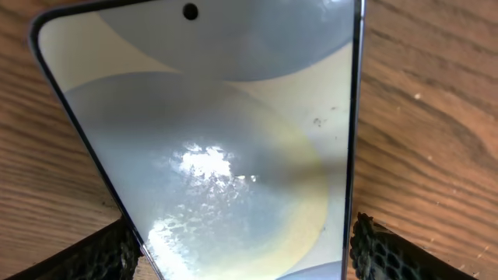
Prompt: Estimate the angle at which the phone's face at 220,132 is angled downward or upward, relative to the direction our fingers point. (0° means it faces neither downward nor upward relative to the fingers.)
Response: 0 deg.

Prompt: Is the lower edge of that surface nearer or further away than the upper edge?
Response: Further away.

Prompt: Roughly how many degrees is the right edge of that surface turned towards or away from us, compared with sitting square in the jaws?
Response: 4 deg away from us.

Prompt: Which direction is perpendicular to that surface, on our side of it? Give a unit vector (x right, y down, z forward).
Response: [0.06, 0.45, -0.89]

